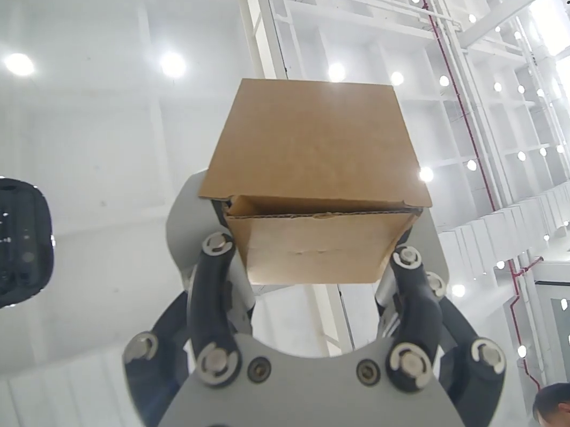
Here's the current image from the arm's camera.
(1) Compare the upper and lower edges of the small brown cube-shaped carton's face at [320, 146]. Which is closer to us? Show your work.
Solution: Normal (right, down, forward): [-0.06, -0.50, -0.86]
Result: the lower edge
